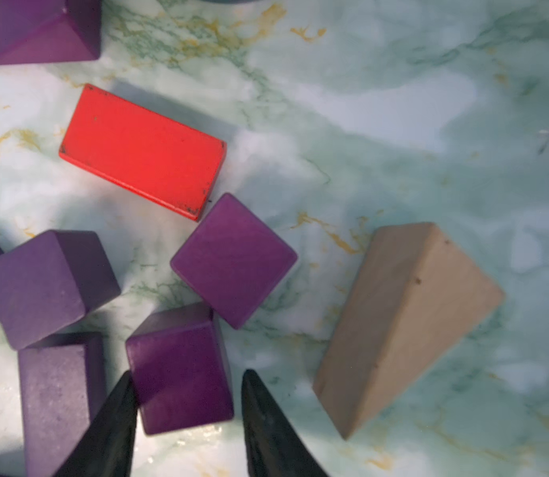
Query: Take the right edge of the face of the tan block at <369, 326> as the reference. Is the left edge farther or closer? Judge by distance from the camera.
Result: Farther.
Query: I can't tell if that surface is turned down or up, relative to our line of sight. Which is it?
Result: Up.
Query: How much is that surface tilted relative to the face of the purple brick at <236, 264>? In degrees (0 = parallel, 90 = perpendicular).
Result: 90 degrees.
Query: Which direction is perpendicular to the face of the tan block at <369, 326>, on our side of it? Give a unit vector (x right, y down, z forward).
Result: (-0.90, -0.39, -0.21)
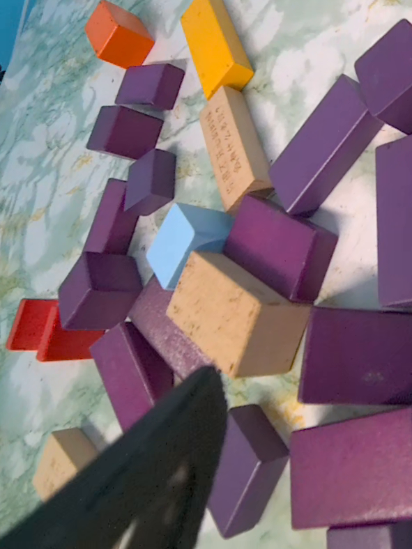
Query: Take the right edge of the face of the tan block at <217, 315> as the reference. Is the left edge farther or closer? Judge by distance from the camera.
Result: Farther.
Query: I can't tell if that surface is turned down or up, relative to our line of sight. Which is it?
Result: Up.
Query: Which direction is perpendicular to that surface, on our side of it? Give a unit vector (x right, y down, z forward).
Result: (-0.81, -0.15, -0.56)
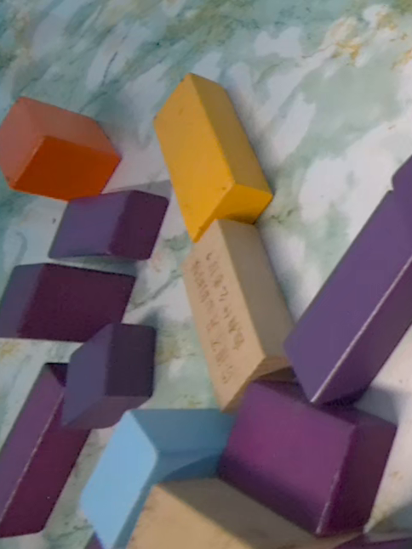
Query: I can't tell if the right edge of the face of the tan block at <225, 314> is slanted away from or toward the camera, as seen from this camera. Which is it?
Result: Toward.
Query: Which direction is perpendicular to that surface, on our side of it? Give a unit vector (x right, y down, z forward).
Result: (-0.88, -0.24, -0.41)
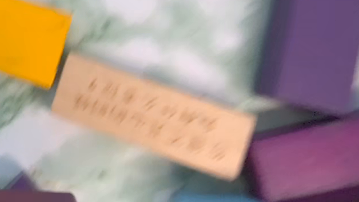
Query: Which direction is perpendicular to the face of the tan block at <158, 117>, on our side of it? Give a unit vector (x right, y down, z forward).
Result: (0.33, 0.00, -0.94)
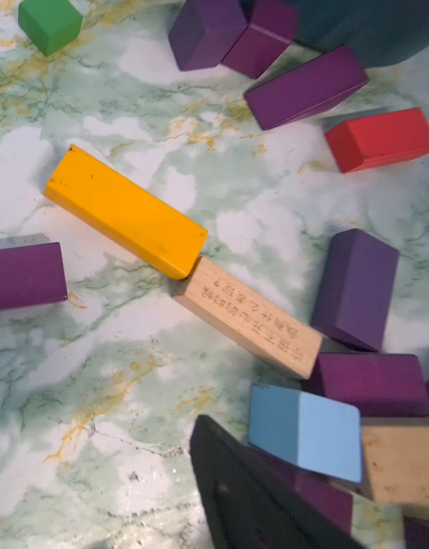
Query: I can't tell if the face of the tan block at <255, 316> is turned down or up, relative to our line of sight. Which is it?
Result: Up.
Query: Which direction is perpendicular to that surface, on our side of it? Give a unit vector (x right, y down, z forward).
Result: (0.57, -0.21, -0.79)
